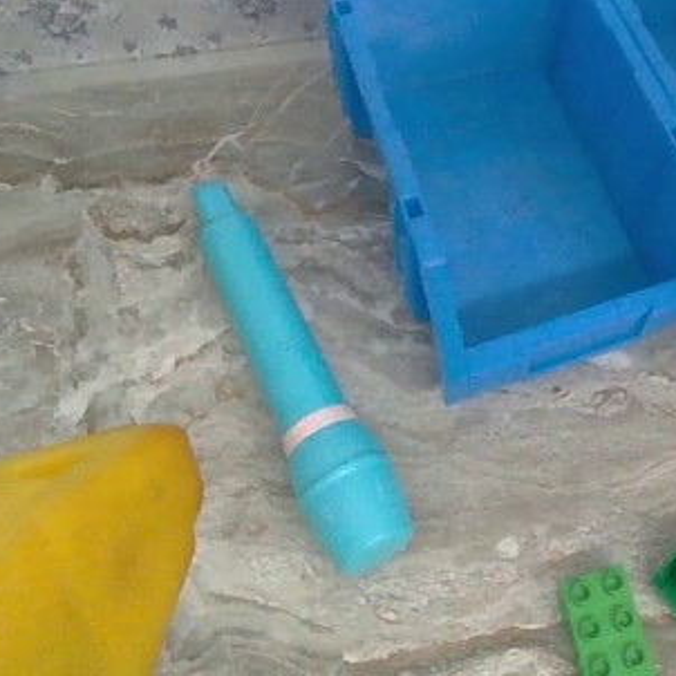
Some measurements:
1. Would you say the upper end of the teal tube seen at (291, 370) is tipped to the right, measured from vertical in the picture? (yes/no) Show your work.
Ends: upper (202, 183); lower (385, 561)
Result: no
